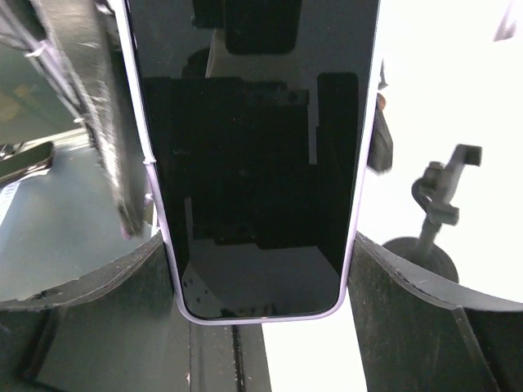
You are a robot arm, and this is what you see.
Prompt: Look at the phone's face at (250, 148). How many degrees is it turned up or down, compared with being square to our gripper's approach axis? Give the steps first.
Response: Normal (right, down, forward): (0.04, 0.46, -0.89)
Fingers: (0.01, -0.77, 0.64)
Result: Up by 23°

